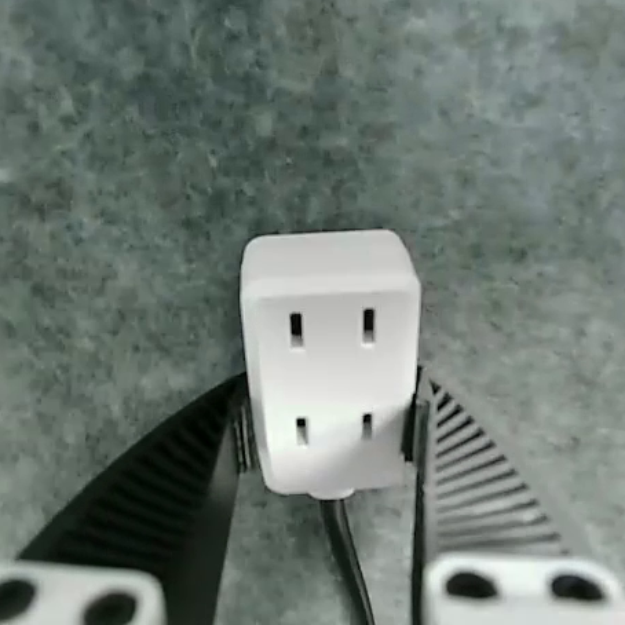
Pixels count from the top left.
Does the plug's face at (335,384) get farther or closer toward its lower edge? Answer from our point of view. Farther.
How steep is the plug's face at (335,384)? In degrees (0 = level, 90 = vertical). 5°.
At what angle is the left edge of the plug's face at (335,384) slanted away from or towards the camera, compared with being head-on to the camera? 6° towards.
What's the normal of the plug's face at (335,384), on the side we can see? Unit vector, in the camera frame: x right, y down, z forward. [0.05, 0.50, -0.87]
